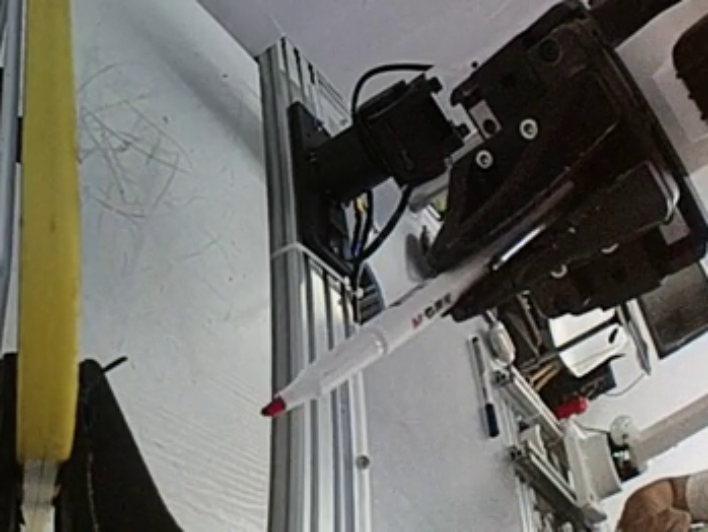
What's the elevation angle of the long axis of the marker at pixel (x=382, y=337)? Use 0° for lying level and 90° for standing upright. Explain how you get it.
Ends: left (x=262, y=413); right (x=495, y=251)
Axis, right to left (right, down, forward): (-0.73, 0.44, -0.51)
Up: (0.84, -0.42, -0.34)
Result: 39°
